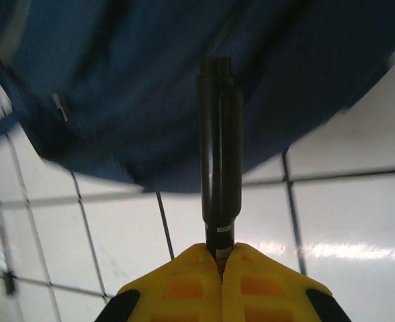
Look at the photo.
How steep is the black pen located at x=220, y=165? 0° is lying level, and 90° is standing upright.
3°
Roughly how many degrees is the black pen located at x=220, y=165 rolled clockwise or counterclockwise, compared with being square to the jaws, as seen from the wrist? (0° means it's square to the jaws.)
1° clockwise
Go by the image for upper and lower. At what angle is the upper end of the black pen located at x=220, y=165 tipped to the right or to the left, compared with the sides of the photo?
0°
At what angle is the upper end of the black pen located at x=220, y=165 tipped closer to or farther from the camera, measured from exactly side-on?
18° closer to the camera
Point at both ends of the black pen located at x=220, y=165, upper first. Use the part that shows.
x=220, y=57 and x=220, y=274
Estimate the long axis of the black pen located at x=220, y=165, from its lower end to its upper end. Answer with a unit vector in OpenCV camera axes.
[-0.02, -0.97, -0.25]
